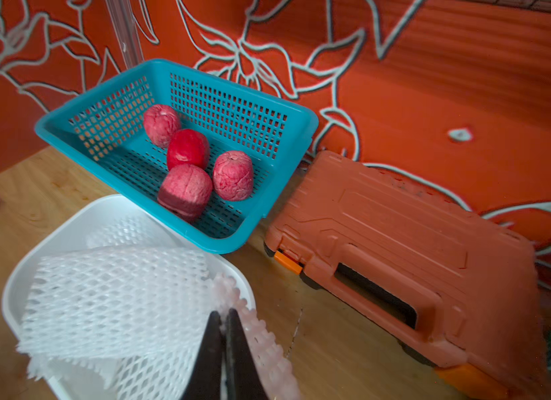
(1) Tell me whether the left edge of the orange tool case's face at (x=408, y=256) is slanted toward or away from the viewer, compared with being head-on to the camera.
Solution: toward
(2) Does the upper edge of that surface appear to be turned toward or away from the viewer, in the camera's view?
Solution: away
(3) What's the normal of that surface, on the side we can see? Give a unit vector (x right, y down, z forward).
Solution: [0.17, -0.61, -0.77]
